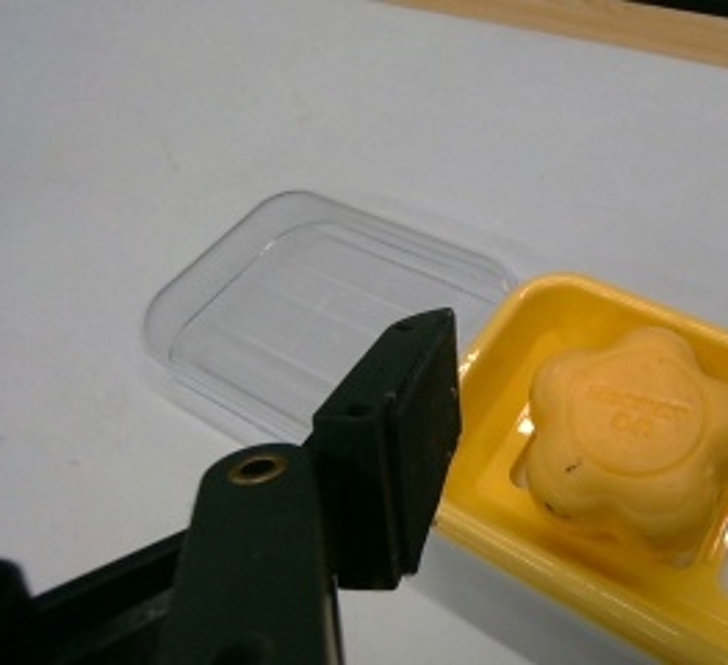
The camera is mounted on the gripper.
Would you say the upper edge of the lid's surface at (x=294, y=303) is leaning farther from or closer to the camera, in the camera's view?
farther
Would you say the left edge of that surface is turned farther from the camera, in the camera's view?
yes
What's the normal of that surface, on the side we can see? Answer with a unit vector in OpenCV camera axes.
(-0.33, -0.57, -0.75)
